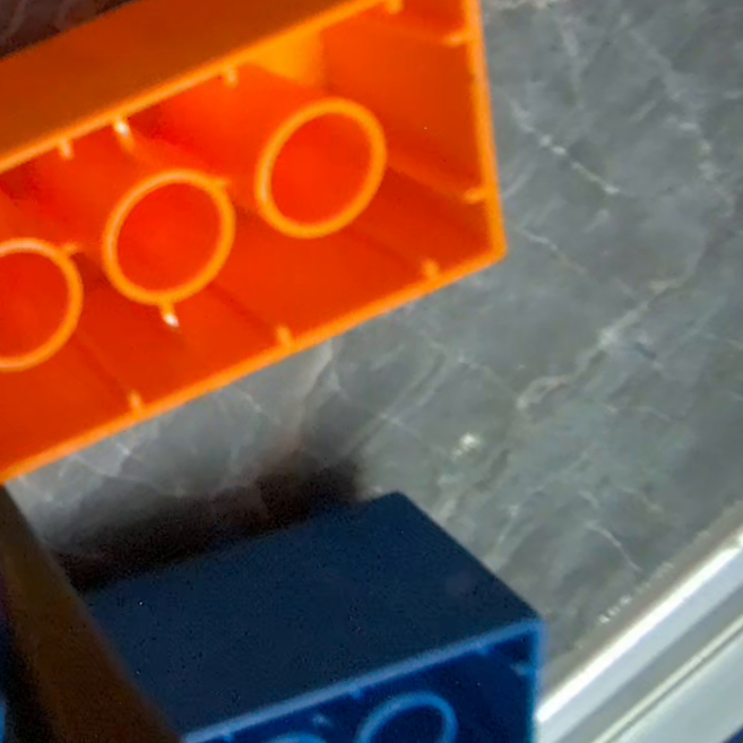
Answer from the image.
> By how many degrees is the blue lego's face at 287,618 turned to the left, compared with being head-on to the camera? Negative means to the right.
-9
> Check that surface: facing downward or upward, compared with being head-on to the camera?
upward
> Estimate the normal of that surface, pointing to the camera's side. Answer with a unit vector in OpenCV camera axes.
(0.14, -0.72, -0.68)
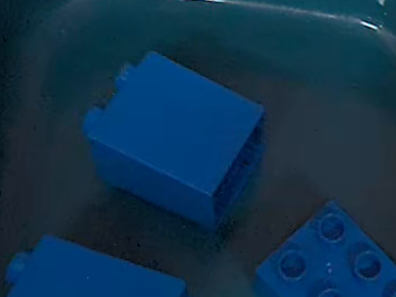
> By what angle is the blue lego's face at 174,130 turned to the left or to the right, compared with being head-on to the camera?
to the left by 5 deg
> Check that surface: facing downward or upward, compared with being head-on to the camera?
upward
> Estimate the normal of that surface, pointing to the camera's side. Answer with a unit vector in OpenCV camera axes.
(-0.05, -0.40, -0.92)
